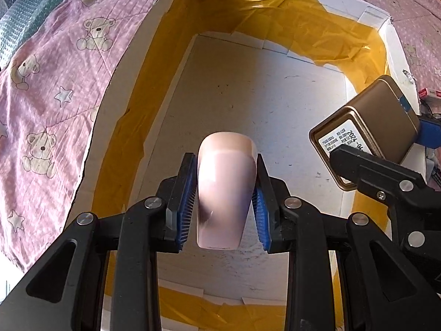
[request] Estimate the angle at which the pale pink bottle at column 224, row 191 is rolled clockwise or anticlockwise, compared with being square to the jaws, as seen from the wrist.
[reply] 4 deg clockwise
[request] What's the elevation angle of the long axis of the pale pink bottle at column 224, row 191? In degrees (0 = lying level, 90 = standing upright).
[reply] 33 deg
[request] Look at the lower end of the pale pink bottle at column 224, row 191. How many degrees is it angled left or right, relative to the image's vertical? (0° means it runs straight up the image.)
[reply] 6 deg left
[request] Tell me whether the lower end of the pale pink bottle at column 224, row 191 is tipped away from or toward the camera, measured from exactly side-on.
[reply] Away from the camera
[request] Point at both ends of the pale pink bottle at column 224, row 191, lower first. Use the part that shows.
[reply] column 218, row 250 and column 230, row 131
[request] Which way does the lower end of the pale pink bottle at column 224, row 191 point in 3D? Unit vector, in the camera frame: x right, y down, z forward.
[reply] (-0.08, 0.91, 0.41)
